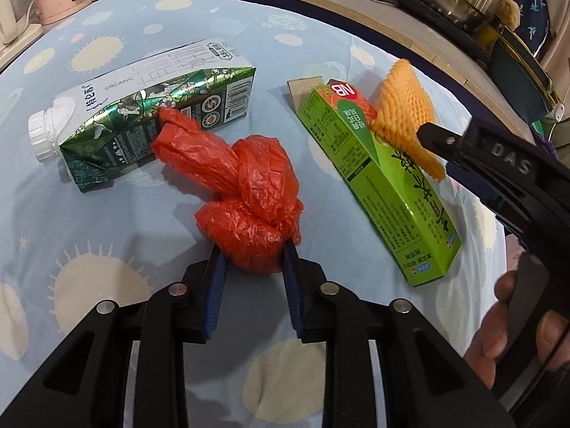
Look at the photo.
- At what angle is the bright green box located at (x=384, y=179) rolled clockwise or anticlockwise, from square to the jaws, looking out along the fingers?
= anticlockwise by 35 deg
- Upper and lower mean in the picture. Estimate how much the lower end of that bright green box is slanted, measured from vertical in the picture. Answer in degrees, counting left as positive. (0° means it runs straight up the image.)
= -34
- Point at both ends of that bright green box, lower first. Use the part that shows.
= (x=441, y=277) and (x=313, y=89)
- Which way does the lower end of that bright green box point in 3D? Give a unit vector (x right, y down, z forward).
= (0.51, 0.84, -0.17)
